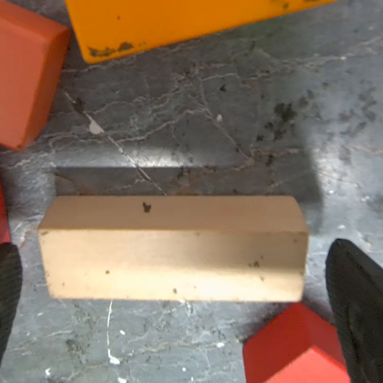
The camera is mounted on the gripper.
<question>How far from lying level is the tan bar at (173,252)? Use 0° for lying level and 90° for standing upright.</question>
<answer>0 degrees</answer>
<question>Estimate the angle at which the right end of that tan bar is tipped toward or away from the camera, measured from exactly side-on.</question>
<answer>3 degrees toward</answer>
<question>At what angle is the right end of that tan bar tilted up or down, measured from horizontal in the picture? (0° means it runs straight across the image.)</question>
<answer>0 degrees</answer>
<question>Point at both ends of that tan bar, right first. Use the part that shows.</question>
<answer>(311,252) and (34,252)</answer>
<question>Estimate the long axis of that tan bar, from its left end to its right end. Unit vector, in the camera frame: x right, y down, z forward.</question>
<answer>x=1.00, y=-0.01, z=0.00</answer>
